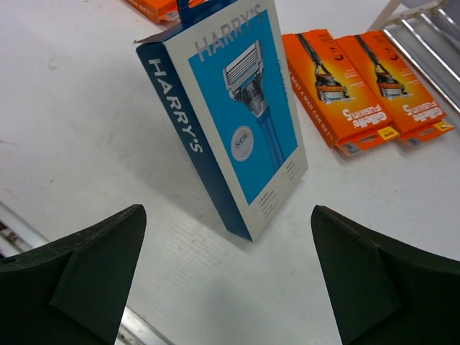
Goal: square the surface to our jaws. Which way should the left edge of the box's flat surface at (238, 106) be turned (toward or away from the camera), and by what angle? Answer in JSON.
{"turn": "away", "degrees": 45}
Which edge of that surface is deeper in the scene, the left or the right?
Right.
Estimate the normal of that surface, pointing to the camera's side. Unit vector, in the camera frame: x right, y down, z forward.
x=0.71, y=0.21, z=-0.67
